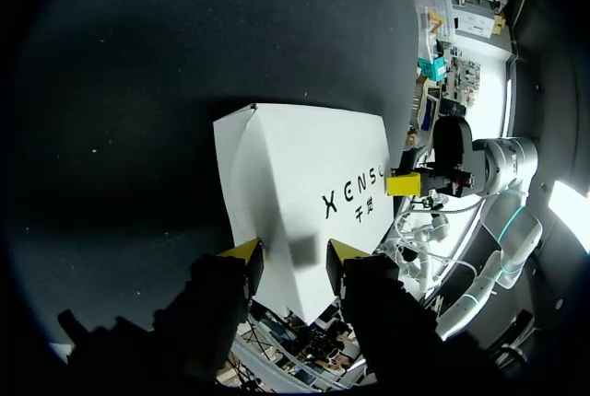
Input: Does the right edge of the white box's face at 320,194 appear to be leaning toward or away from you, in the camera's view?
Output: Away from me
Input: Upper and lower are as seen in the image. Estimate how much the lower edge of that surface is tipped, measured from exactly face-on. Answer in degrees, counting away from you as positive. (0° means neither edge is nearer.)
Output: 3
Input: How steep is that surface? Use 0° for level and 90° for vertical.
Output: 21 degrees
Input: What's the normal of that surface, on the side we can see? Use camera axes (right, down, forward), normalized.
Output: x=0.73, y=0.05, z=-0.68
